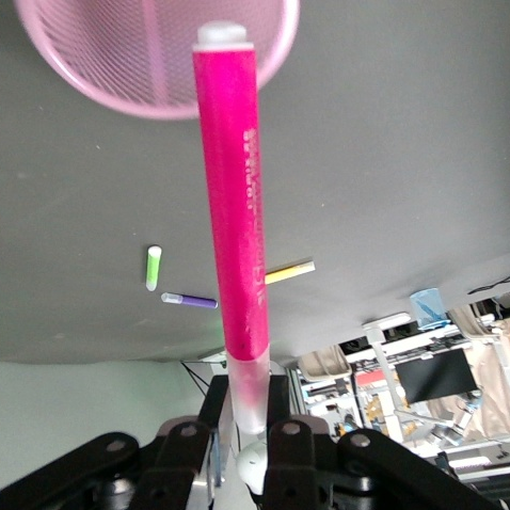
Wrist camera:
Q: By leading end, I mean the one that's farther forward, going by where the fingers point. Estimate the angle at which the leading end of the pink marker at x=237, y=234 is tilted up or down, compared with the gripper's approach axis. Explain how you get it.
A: Ends: lower x=254, y=432; upper x=219, y=21
Axis, upper to lower (right, down, forward): (0.05, 0.82, 0.57)
Fingers: (0.06, -0.07, 1.00)
Result: down by 59 degrees
